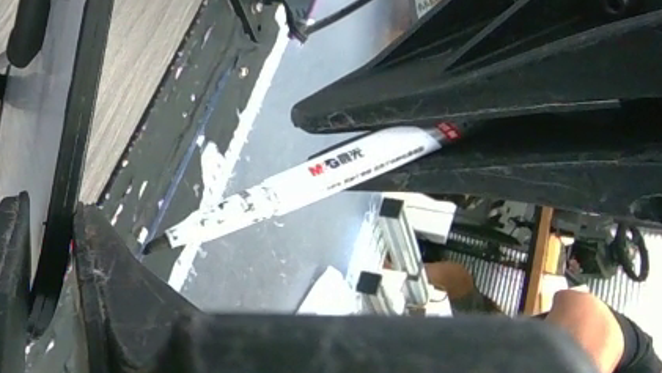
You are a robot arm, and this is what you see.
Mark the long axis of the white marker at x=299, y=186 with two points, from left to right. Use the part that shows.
x=159, y=244 and x=454, y=120
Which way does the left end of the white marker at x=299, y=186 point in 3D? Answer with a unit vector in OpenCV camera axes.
(-0.82, 0.38, -0.42)
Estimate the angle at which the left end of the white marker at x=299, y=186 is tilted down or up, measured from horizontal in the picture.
down by 23°
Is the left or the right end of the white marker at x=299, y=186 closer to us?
left
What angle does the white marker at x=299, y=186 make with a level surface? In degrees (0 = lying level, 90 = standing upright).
36°
